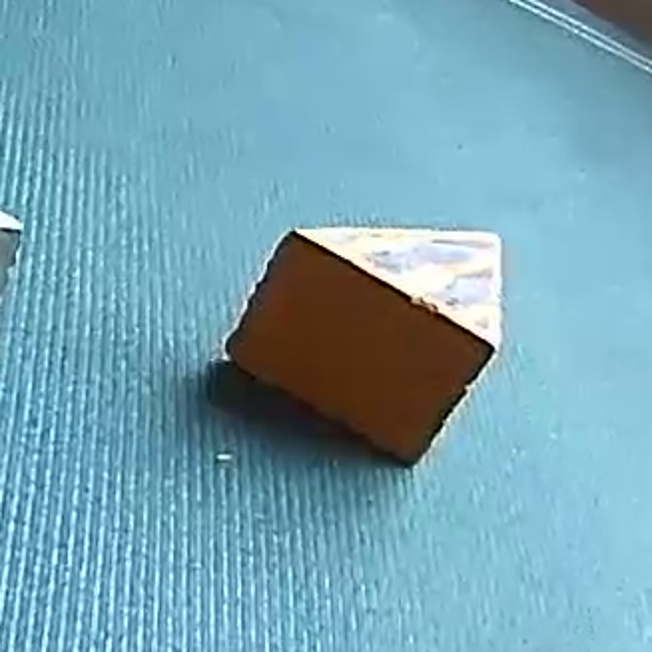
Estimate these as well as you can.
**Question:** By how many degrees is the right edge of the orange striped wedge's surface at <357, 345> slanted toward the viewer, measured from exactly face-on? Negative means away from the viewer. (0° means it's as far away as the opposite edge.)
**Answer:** 7

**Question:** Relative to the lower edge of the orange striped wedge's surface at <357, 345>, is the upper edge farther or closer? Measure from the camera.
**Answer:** Closer.

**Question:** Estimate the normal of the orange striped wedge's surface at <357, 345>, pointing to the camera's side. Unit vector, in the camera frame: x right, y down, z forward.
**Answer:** (-0.12, 0.48, -0.87)

